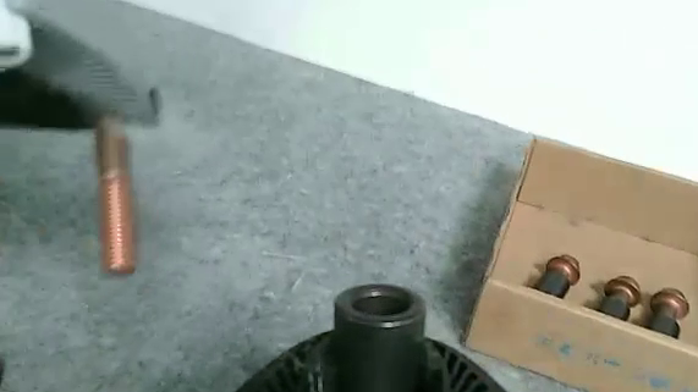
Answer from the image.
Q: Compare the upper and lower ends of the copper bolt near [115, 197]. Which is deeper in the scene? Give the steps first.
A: Ends: upper [108, 119]; lower [122, 274]
Axis, lower to upper (right, down, forward): x=-0.22, y=-0.87, z=0.45
Result: upper
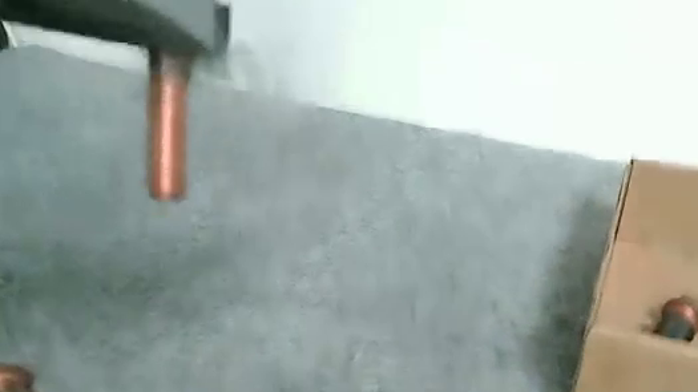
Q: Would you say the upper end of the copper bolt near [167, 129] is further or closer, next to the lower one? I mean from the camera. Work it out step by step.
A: Ends: upper [169, 54]; lower [165, 200]
Axis, lower to upper (right, down, forward): x=0.06, y=-0.99, z=0.12
Result: further
